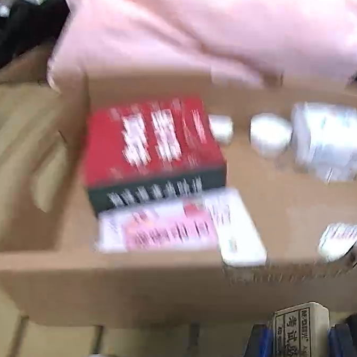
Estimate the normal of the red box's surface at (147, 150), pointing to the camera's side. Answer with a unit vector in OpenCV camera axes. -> (0.00, -0.74, -0.67)
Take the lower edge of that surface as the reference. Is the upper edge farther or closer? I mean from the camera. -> Farther.
